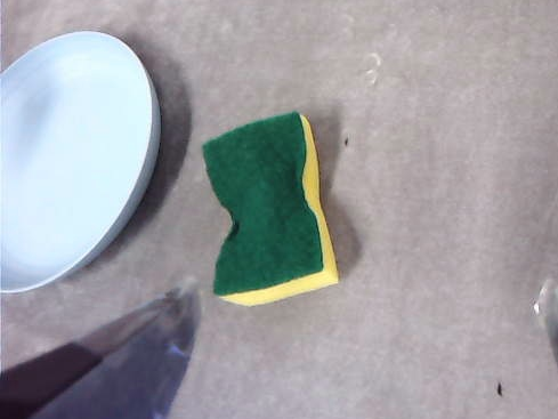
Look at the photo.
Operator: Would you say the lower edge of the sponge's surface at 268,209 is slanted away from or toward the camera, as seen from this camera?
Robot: toward
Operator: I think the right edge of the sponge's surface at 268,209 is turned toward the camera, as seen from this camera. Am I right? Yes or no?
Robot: yes
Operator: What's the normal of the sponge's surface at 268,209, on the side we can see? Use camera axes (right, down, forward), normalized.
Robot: x=-0.43, y=-0.26, z=-0.86
